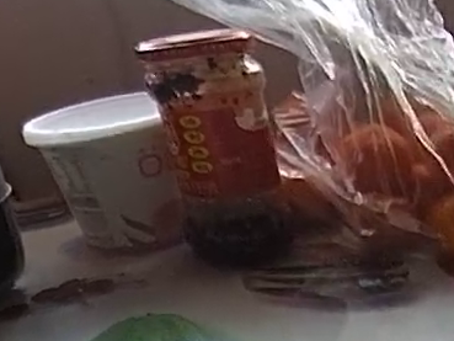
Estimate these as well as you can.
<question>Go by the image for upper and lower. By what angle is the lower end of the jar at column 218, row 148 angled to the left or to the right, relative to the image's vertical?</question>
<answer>12° right</answer>
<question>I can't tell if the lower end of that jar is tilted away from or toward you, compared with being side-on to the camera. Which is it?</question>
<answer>away</answer>
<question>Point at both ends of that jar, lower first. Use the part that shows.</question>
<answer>column 241, row 267 and column 190, row 33</answer>
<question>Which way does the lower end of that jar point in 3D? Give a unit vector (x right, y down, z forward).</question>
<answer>[0.14, 0.96, 0.26]</answer>
